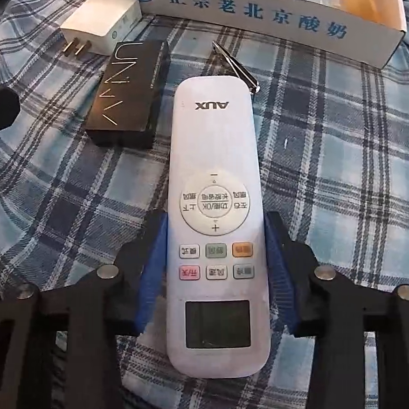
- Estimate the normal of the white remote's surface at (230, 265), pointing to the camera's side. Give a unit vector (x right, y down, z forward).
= [-0.07, -0.29, -0.95]
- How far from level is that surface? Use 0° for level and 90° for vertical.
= 1°
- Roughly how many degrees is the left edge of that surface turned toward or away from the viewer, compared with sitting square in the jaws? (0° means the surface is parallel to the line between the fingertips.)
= 3° away
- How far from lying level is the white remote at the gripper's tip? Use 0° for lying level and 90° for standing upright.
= 0°
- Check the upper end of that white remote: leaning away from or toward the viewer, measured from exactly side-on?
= away
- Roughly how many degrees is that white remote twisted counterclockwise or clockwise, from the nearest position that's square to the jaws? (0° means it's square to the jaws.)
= 2° CCW
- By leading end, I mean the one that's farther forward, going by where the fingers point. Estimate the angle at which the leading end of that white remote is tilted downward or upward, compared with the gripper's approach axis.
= 46° up
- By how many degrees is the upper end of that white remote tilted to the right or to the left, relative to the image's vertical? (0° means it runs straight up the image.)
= 1° left
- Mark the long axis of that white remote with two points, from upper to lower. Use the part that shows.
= (211, 76) and (219, 378)
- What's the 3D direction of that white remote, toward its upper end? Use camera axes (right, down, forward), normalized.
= [-0.01, -0.96, 0.29]
